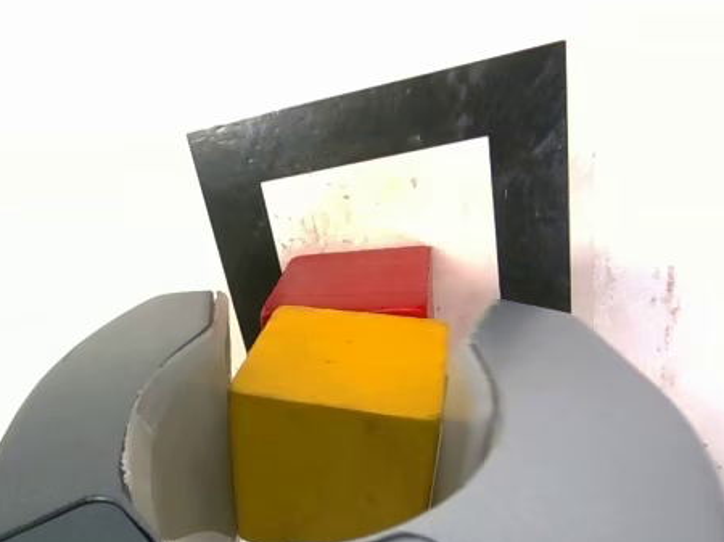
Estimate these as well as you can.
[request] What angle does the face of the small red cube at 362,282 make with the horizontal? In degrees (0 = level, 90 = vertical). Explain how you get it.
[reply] Normal (right, down, forward): (-0.10, -0.93, -0.35)
Up: (-0.07, 0.37, -0.93)
Result: 89 degrees
